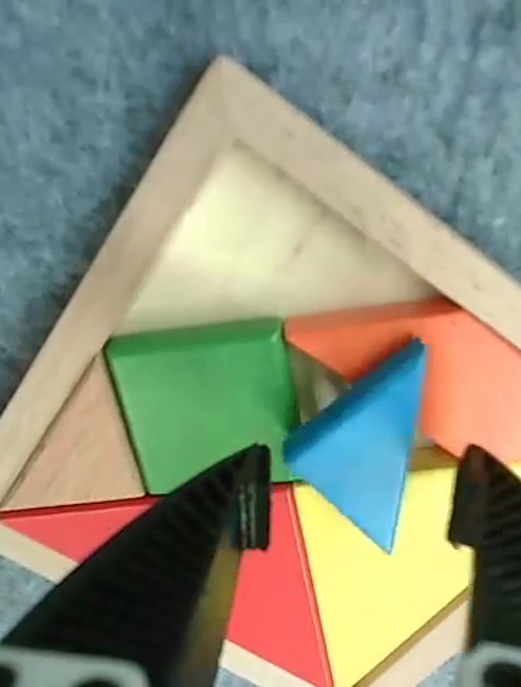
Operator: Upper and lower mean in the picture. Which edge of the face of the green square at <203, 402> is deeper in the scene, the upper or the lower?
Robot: Lower
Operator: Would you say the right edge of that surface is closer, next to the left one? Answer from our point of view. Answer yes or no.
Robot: Yes
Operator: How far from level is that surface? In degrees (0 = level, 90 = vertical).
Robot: 1 degree
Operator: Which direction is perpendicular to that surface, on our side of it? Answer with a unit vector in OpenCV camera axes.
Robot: (-0.10, 0.43, -0.90)
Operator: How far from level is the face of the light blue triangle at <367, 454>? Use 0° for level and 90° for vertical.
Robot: 13 degrees
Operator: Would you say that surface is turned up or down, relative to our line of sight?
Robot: Down
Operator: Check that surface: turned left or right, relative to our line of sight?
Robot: Right
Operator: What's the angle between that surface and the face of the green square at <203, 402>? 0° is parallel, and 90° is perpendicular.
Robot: 14 degrees
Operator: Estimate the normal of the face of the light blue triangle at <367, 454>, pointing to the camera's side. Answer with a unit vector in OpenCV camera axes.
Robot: (0.07, 0.29, -0.95)
